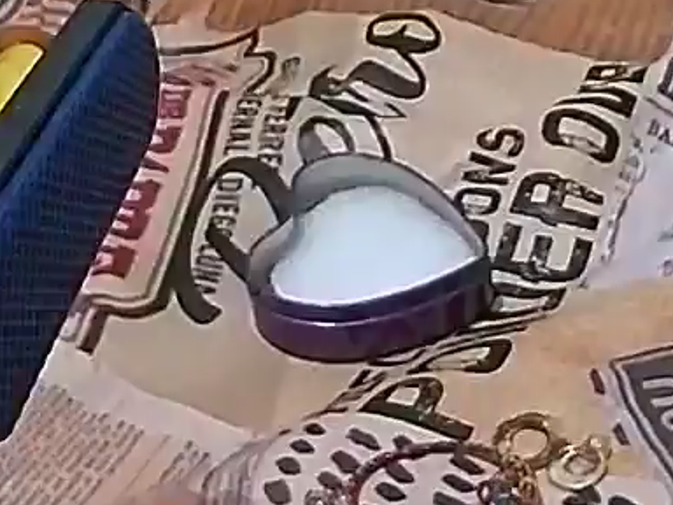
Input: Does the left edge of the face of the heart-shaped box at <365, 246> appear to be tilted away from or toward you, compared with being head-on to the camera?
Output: Away.
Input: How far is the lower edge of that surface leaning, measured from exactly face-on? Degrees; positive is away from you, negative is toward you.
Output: -48
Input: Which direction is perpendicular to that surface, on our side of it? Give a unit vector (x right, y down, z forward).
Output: [-0.13, -0.73, -0.67]
